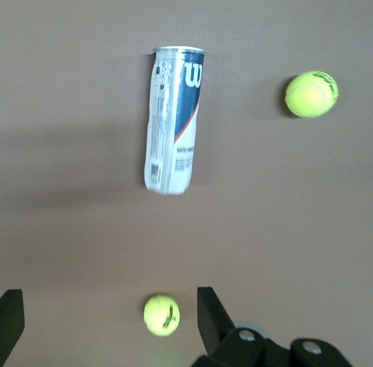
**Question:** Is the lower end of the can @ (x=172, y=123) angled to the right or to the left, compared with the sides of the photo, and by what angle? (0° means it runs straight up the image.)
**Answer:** 5 degrees to the left

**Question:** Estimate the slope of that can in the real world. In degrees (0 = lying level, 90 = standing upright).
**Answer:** 1 degree

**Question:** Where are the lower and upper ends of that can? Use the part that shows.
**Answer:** (x=167, y=194) and (x=179, y=46)

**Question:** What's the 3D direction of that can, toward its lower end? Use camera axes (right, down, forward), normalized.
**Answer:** x=-0.10, y=0.95, z=0.29

